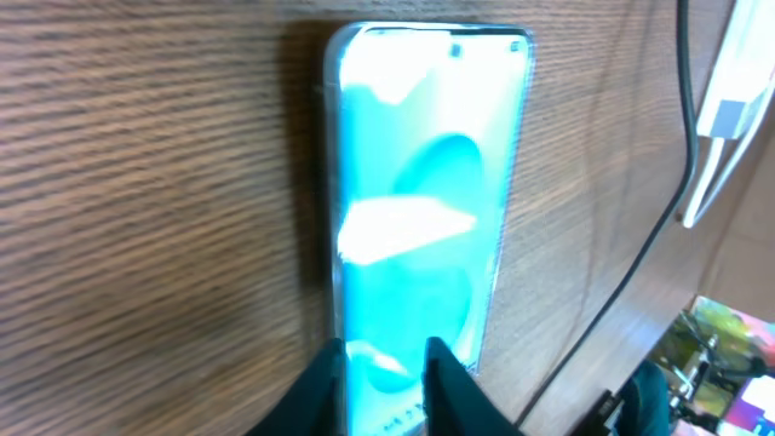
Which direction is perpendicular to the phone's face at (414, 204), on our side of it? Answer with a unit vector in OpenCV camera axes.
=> x=0.60, y=0.37, z=-0.71
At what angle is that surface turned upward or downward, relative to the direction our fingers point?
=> 1 deg down
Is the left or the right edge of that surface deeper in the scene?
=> right
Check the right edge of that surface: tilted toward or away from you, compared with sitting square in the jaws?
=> away
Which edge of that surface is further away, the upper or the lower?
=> lower
